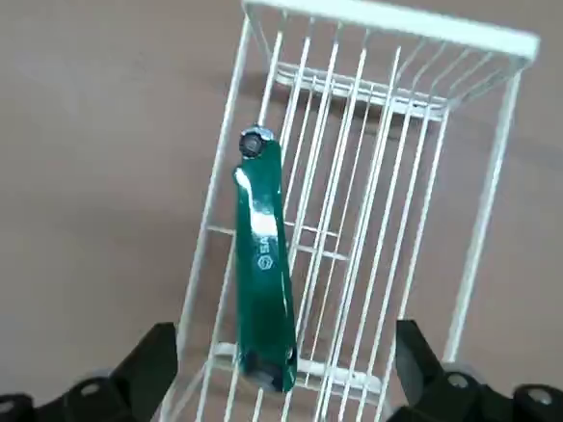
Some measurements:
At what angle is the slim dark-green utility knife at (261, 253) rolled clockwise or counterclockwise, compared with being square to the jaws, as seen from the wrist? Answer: counterclockwise by 2°
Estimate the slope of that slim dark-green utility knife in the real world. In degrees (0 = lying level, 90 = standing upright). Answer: 3°
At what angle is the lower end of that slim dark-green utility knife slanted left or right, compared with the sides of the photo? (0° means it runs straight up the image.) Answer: right by 3°
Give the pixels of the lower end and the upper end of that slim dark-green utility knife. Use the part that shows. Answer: (268, 393) and (256, 126)
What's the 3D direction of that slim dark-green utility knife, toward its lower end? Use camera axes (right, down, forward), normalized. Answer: x=0.05, y=1.00, z=0.01
